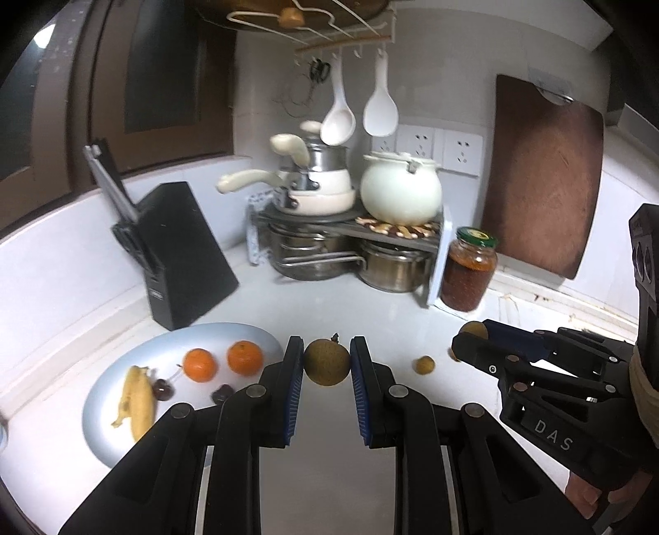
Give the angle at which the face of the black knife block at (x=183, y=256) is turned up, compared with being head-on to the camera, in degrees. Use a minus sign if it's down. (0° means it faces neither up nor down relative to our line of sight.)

-14

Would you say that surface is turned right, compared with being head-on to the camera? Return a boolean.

true

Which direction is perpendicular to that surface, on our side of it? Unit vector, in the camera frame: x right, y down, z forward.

[0.90, 0.23, -0.36]

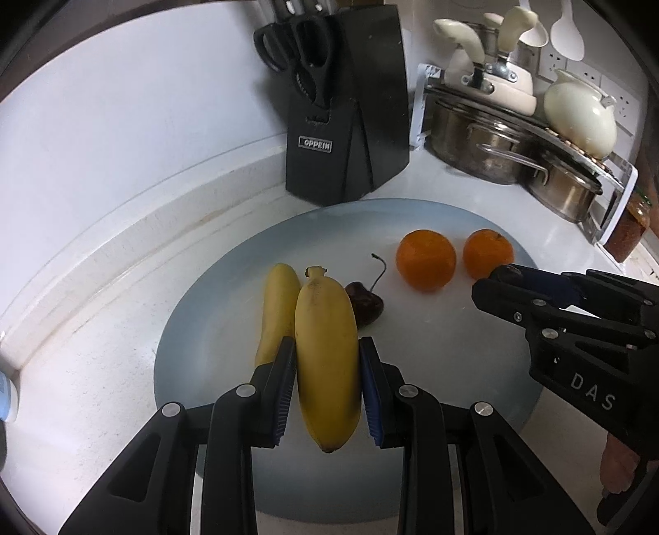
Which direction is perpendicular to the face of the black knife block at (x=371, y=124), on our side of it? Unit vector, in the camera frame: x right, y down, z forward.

[0.76, 0.48, -0.43]

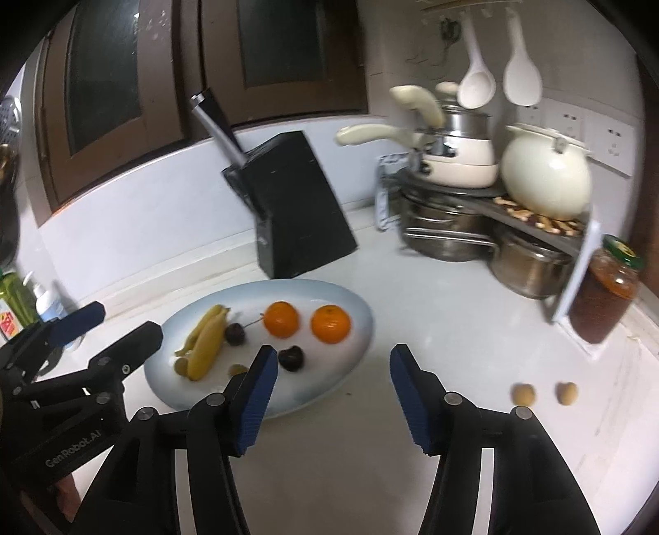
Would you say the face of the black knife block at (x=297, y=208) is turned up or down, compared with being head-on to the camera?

down

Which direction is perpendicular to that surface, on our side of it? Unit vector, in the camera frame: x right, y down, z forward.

[0.53, 0.43, -0.73]

